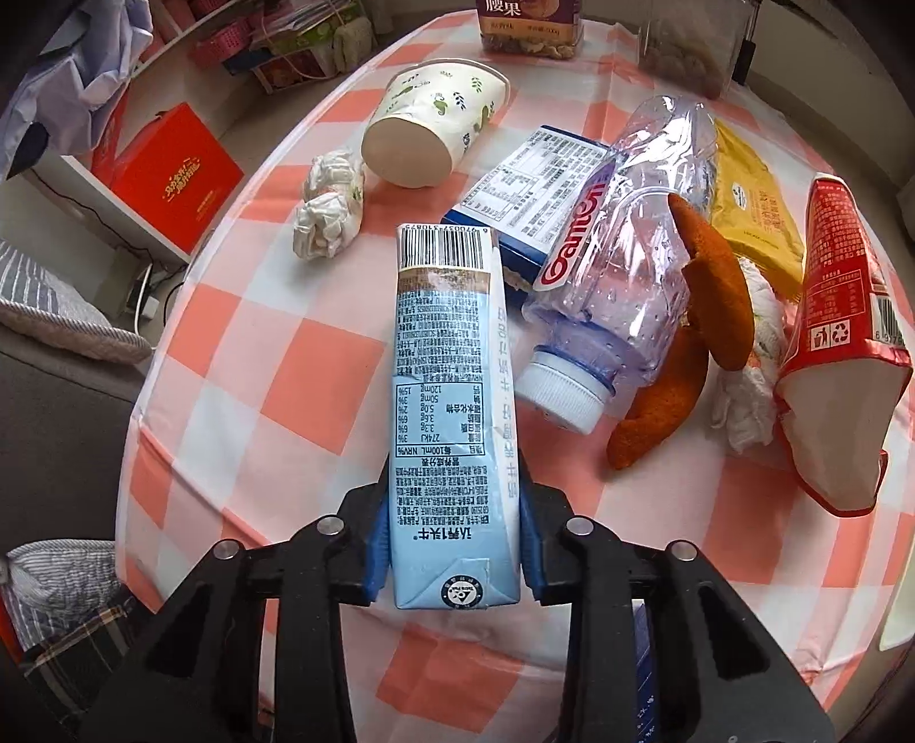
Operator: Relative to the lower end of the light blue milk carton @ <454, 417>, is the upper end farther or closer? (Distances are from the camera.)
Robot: farther
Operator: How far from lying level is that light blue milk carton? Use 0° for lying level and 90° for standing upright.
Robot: 2 degrees
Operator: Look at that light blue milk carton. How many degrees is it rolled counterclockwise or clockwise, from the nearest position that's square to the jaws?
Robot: 2 degrees counterclockwise
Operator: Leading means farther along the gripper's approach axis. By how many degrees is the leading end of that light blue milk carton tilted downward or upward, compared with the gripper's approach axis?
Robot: 60 degrees upward
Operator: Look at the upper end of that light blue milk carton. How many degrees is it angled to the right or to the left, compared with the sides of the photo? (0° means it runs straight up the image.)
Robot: 1 degree to the left
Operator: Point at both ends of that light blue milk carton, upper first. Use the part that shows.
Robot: <450, 222> and <459, 610>
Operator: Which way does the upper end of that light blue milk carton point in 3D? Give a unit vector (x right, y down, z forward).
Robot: [-0.02, -0.97, 0.26]
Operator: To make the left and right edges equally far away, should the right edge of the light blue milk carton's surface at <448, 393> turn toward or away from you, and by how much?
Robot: turn it 2 degrees toward me
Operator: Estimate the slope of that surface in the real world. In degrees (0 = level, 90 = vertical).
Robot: 12 degrees
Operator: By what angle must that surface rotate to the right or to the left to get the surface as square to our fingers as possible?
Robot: turn it 4 degrees to the left
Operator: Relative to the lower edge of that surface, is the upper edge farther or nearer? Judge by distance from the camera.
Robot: farther
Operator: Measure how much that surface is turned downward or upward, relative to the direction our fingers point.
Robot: 29 degrees upward
